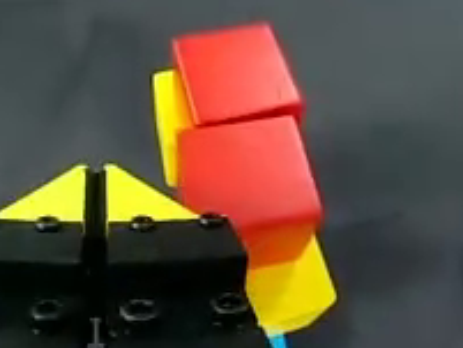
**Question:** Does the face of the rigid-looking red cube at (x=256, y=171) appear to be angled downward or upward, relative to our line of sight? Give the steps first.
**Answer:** Normal (right, down, forward): (0.04, -0.46, -0.89)
Result: Up

